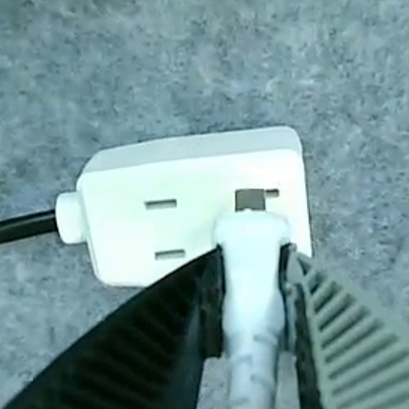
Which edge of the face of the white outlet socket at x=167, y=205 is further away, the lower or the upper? lower
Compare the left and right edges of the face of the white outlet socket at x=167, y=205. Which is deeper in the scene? left
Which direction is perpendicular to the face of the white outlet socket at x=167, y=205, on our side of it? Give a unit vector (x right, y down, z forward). x=-0.19, y=0.38, z=-0.90
